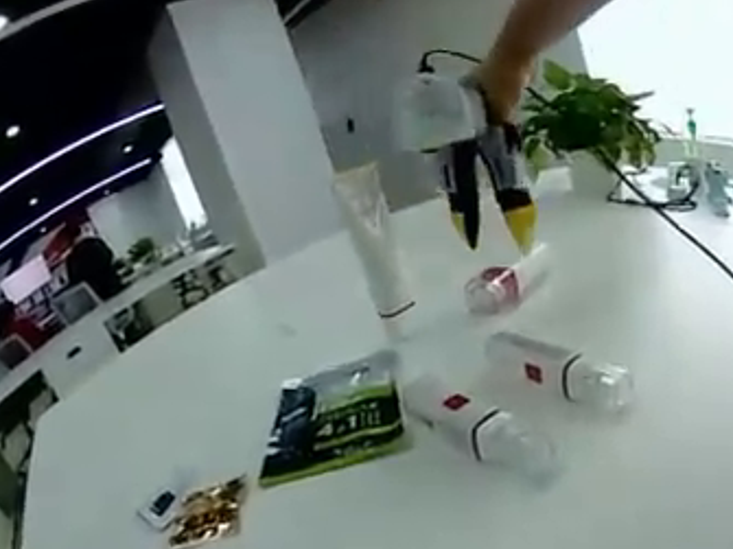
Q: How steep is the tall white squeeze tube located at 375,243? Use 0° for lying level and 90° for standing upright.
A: 82°.
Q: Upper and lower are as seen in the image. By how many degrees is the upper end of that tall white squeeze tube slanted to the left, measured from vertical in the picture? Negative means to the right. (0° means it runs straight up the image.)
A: 17
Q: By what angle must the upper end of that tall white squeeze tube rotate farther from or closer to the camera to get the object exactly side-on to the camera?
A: Turn it 3° farther from the camera.
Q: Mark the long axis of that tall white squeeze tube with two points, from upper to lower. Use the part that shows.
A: 352,168 and 398,319
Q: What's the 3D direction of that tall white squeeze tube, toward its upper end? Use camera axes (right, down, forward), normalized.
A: x=-0.29, y=-0.95, z=-0.11
